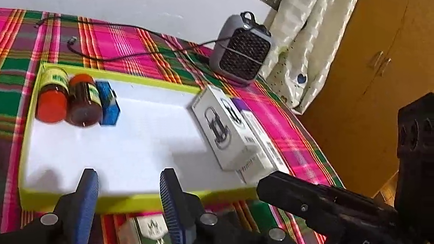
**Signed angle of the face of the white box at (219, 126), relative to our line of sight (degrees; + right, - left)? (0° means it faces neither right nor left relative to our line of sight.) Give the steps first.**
Normal (right, down, forward): [-0.70, -0.15, -0.70]
Result: -44

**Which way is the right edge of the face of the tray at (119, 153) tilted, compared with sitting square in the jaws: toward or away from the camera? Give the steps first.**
Normal (right, down, forward): [0.51, -0.70, -0.50]
Line between the fingertips: [0.92, 0.00, 0.38]
Result: away

